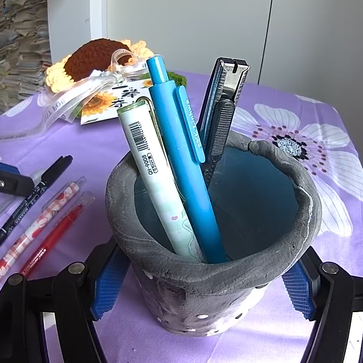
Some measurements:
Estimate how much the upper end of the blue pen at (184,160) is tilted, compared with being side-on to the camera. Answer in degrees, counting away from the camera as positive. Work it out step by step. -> Ends: upper (156,55); lower (215,264)
Axis, lower to upper (right, down, forward): [-0.27, -0.91, -0.30]
Result: -16
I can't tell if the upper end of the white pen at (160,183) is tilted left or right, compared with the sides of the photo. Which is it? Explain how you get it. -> Ends: upper (132,100); lower (193,265)
Result: Left.
